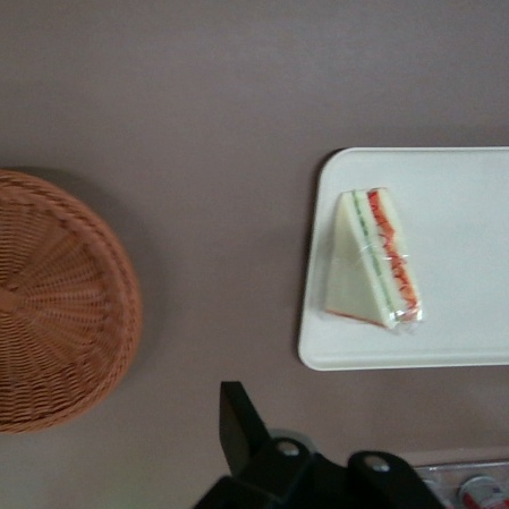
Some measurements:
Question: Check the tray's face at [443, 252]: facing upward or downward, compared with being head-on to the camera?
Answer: down

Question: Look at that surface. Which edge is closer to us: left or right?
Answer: left

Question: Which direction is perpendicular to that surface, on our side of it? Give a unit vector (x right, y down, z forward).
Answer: (0.26, 0.34, -0.90)

